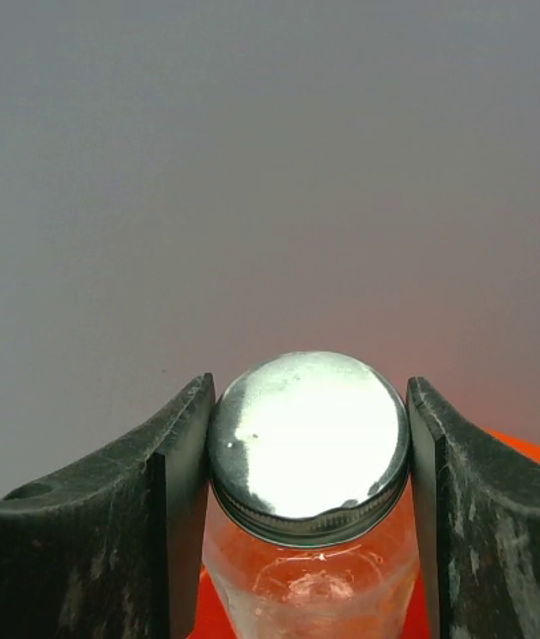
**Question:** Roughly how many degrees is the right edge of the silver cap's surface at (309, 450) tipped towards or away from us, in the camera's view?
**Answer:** Towards us by 3 deg.

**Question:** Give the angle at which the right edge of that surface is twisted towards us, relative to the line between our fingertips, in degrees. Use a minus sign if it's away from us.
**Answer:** -1

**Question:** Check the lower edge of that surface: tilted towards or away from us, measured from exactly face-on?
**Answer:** Towards us.

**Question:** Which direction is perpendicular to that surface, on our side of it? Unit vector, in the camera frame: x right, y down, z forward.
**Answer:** [-0.10, -0.68, -0.73]

